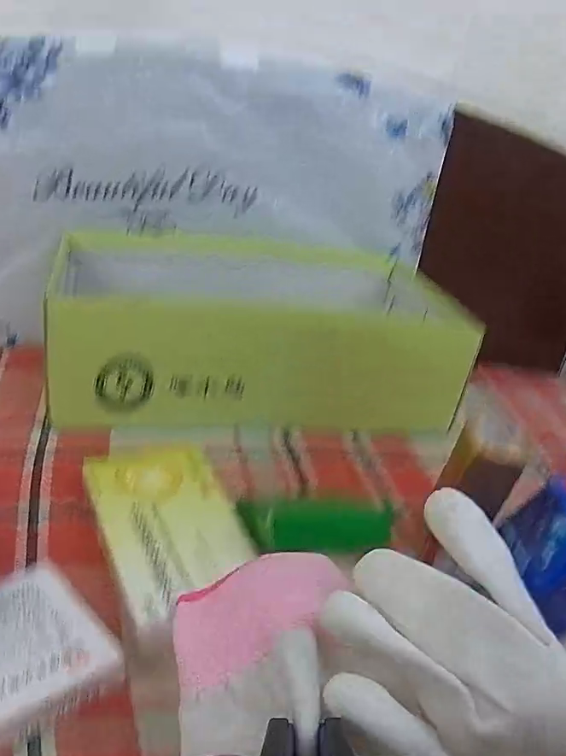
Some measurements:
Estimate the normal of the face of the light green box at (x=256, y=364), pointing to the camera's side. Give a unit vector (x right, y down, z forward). [0.22, 0.50, -0.84]
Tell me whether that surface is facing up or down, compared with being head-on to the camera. Down.
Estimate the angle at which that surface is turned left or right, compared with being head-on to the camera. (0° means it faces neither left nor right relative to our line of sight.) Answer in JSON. {"direction": "right", "degrees": 13}
